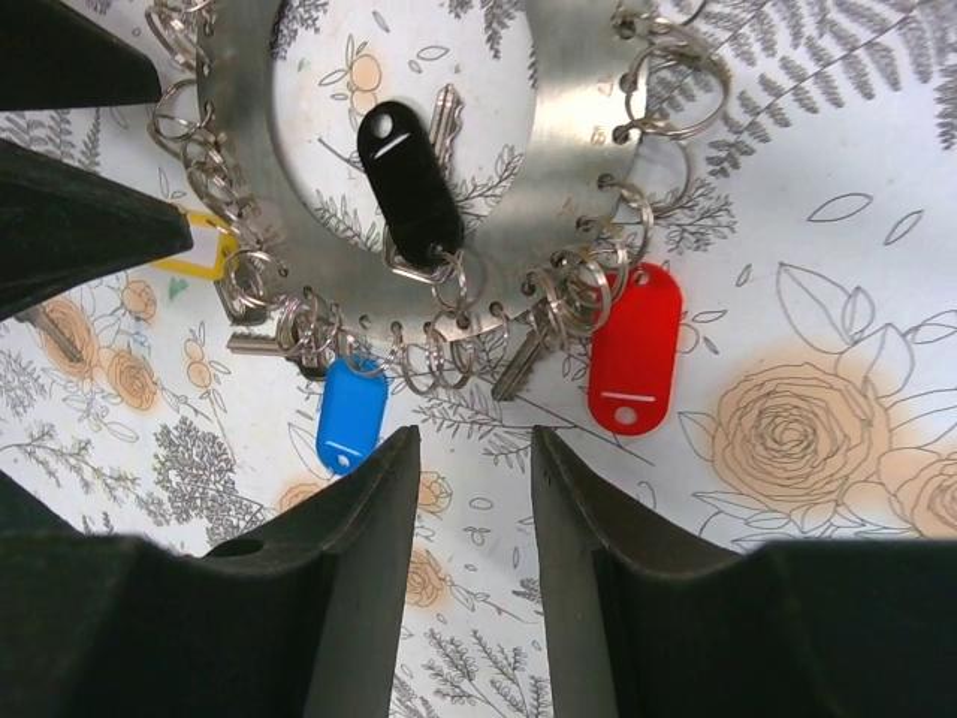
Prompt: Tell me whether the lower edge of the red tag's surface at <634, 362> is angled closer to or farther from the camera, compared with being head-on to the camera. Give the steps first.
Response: Normal (right, down, forward): [-0.34, 0.33, -0.88]
Result: farther

